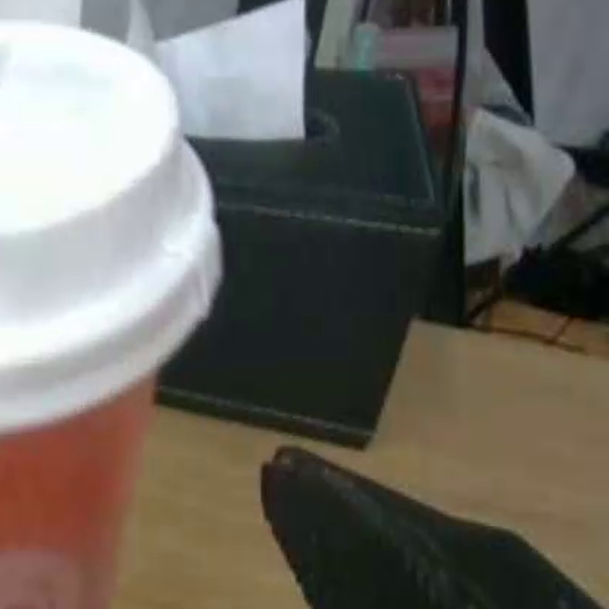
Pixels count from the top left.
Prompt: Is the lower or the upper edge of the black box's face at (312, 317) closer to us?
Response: upper

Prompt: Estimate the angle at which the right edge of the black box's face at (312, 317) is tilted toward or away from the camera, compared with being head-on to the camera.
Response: 3 deg away

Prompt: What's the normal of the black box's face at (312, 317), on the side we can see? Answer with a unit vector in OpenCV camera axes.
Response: (0.04, 0.52, -0.85)

